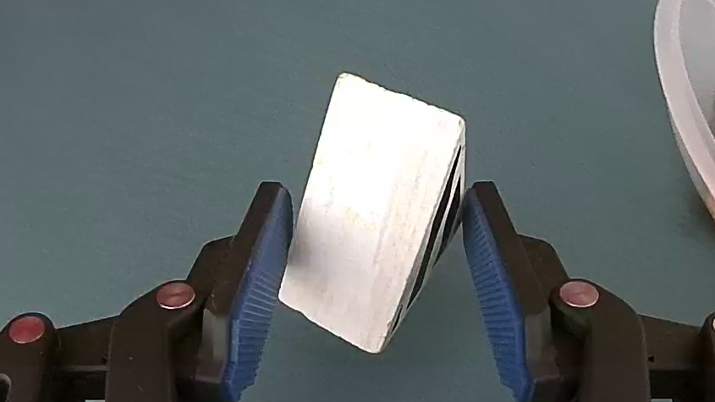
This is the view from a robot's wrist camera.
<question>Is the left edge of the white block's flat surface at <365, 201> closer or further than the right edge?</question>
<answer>further</answer>
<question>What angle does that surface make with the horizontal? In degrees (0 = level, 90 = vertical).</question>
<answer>49°</answer>
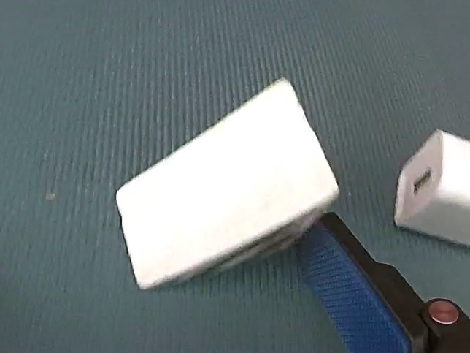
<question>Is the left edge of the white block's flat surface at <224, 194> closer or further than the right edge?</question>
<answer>further</answer>
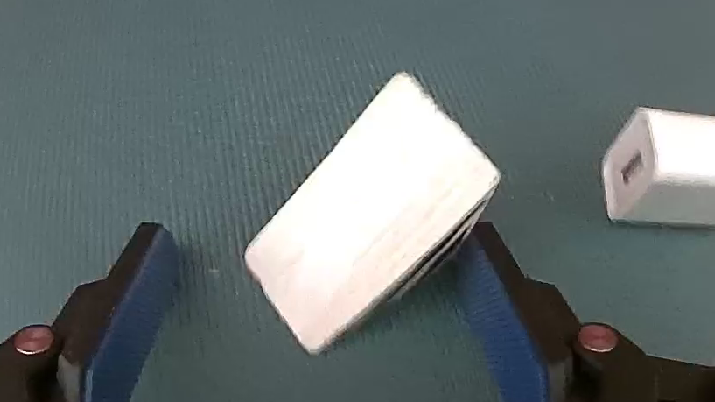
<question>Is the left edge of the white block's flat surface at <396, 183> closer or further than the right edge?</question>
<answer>further</answer>
